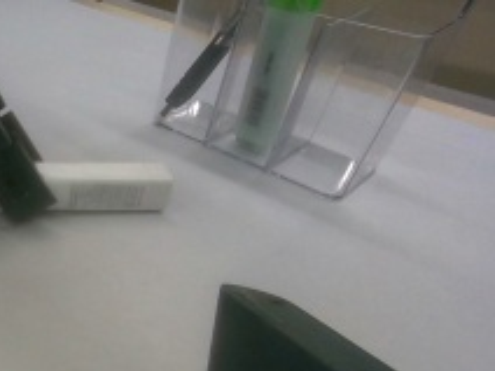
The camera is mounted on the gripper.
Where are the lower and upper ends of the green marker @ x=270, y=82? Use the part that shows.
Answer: x=250, y=155 and x=294, y=0
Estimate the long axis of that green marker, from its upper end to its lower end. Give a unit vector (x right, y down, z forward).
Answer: (-0.20, 0.85, 0.48)
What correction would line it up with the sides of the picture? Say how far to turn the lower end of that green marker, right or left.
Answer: turn it right by 16°
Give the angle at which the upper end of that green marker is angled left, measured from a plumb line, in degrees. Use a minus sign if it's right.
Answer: 5
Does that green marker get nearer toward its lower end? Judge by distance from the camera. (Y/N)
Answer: N
